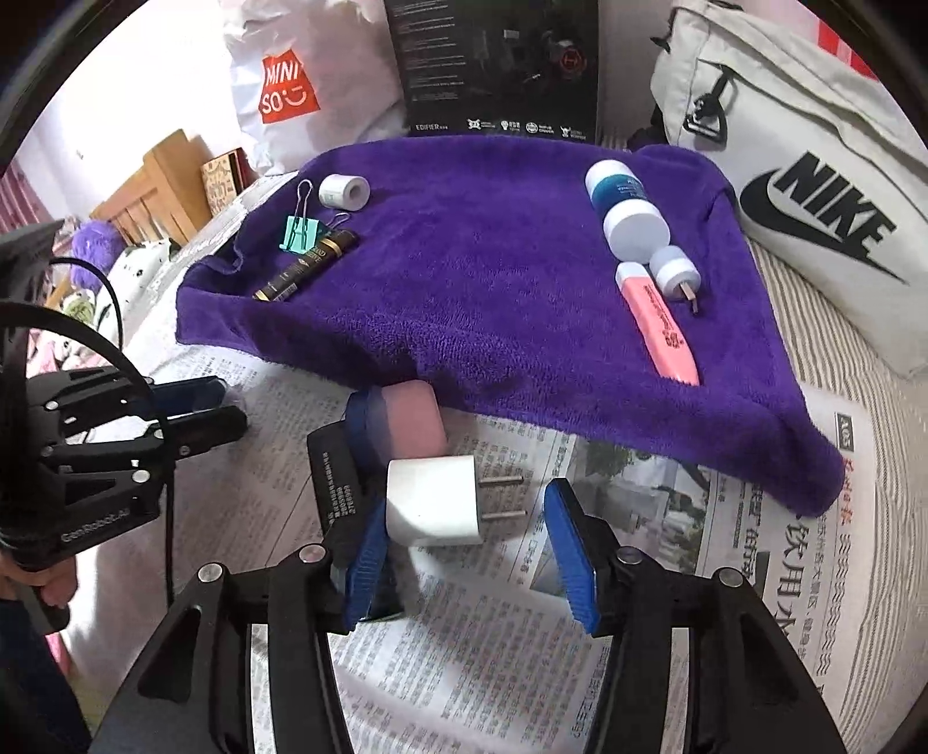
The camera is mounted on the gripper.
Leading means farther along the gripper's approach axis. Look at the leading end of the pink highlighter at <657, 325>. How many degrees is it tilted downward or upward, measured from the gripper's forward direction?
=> up by 44°
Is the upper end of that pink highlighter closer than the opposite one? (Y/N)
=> N
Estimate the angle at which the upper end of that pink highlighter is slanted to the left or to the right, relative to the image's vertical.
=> left by 26°
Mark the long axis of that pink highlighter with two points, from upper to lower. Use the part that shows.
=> <624, 262> and <686, 391>
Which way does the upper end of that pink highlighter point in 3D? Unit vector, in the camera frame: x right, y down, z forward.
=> [-0.06, -0.82, 0.57]
